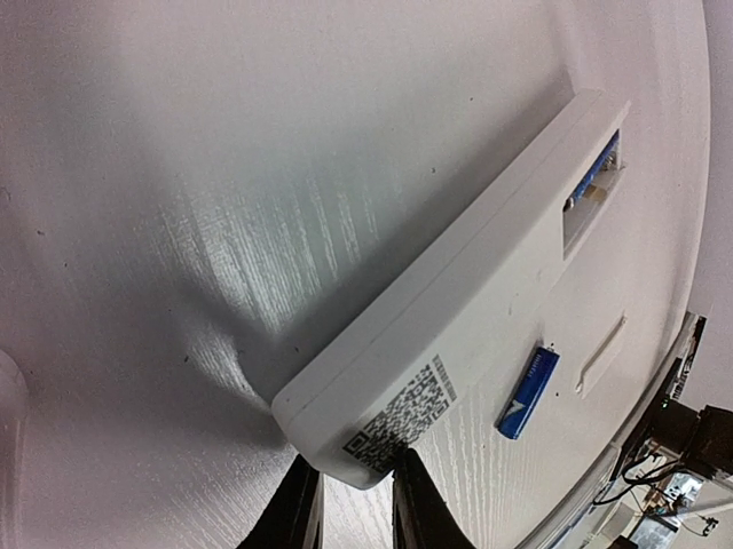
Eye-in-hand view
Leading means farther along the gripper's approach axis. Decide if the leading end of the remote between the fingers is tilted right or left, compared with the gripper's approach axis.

right

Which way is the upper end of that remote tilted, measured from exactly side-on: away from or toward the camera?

away

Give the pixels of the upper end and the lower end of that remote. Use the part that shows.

(621, 98) and (311, 464)

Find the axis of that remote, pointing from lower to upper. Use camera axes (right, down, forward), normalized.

x=0.69, y=-0.68, z=0.25

